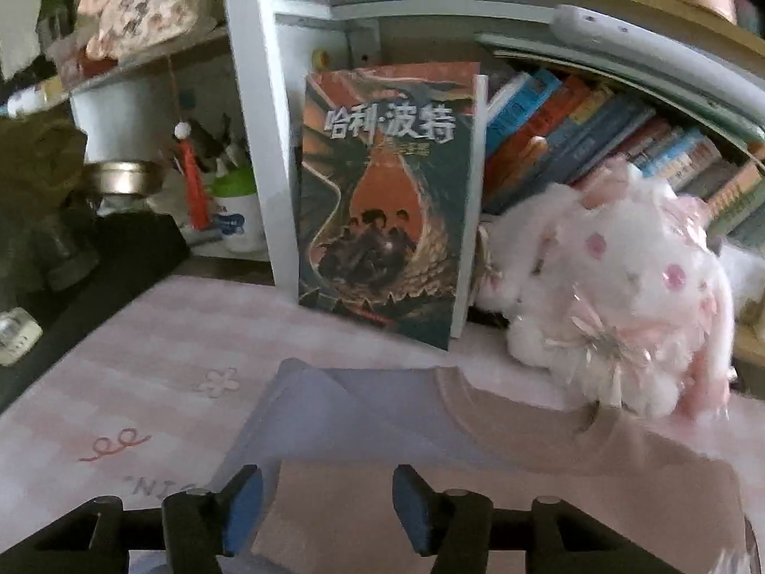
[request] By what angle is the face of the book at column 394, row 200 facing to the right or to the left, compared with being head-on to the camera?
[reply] Left by 31°
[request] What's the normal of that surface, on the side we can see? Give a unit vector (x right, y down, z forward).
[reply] [-0.53, 0.18, -0.83]
